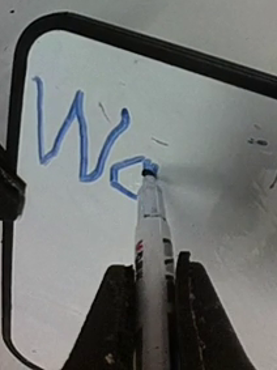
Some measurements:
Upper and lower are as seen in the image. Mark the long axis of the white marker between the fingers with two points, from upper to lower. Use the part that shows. (150, 166) and (156, 369)
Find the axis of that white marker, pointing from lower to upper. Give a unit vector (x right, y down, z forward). x=0.02, y=-0.36, z=0.93
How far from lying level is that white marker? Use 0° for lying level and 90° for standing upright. 45 degrees
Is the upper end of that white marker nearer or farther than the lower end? farther
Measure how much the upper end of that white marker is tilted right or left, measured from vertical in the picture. left by 2 degrees
